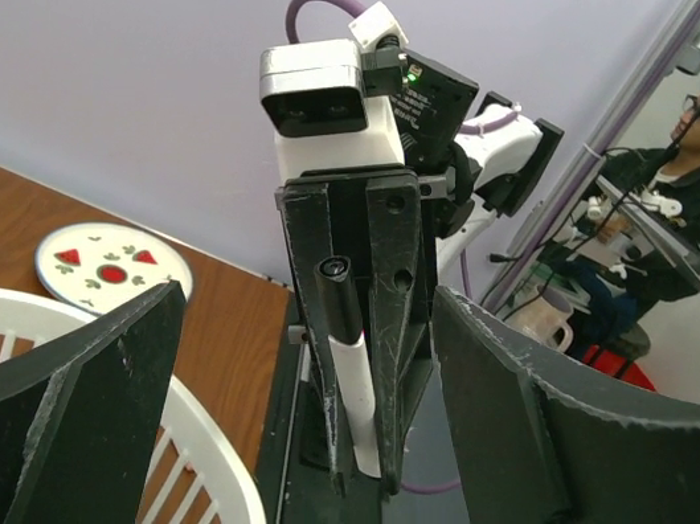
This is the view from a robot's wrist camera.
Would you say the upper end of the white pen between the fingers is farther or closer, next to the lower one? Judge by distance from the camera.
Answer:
closer
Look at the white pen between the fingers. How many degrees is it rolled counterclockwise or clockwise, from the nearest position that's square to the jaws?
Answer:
9 deg counterclockwise
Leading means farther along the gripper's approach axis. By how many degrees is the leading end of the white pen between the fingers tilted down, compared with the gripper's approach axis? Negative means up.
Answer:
-74
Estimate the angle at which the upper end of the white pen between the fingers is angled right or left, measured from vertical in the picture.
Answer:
10 deg left
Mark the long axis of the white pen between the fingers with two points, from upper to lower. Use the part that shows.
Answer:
(332, 257) and (372, 478)
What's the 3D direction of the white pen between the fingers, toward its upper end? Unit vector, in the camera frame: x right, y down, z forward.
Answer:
[-0.12, -0.78, -0.61]
